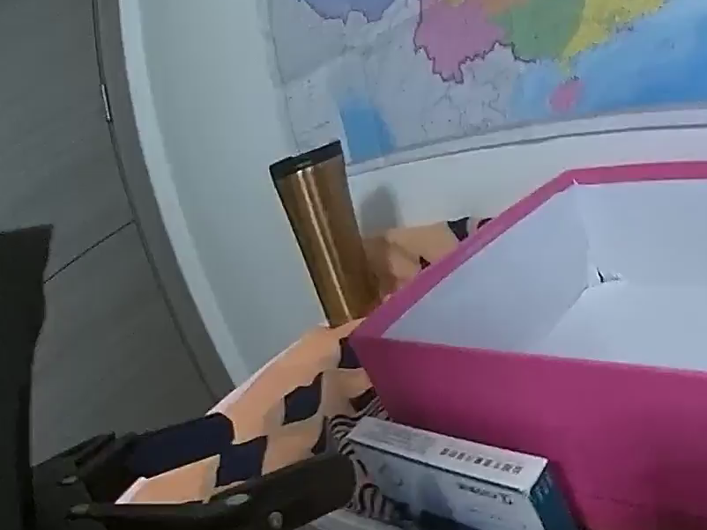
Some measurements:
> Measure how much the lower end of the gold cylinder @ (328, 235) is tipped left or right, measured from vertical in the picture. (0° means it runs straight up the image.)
Right by 17 deg
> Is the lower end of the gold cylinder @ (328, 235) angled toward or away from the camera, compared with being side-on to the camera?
Away
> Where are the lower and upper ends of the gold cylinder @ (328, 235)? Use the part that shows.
(356, 319) and (306, 150)
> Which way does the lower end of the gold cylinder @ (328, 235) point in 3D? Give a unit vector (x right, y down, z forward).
(0.32, 0.90, 0.30)
